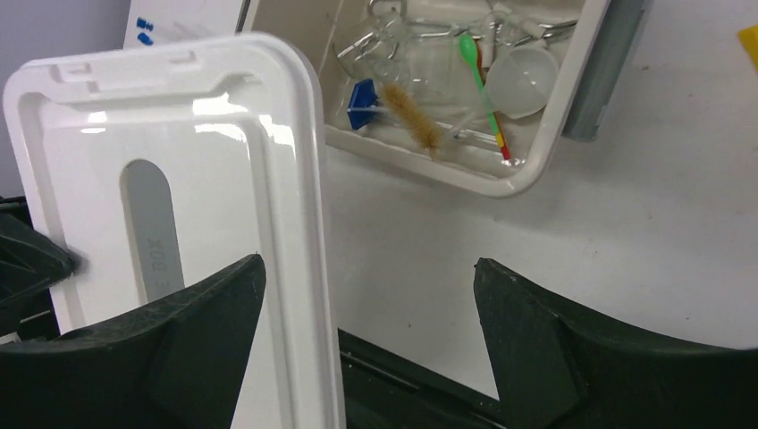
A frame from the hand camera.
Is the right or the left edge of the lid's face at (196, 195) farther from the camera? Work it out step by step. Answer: Normal (right, down, forward): x=-0.30, y=0.24, z=-0.92
Result: left
